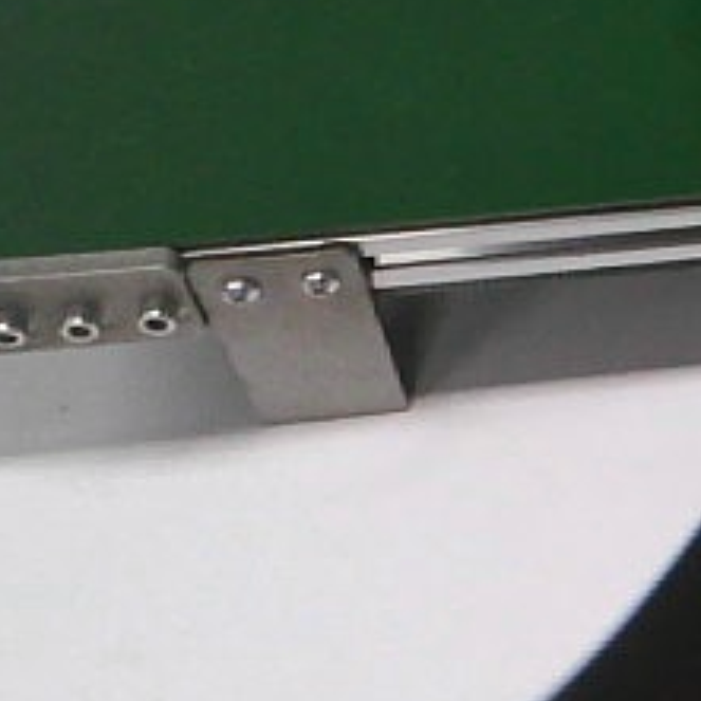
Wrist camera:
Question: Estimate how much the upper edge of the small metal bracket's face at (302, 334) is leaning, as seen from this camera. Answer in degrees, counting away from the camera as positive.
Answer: -58

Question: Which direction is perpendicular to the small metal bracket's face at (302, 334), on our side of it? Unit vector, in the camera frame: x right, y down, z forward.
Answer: [-0.03, 0.86, -0.52]

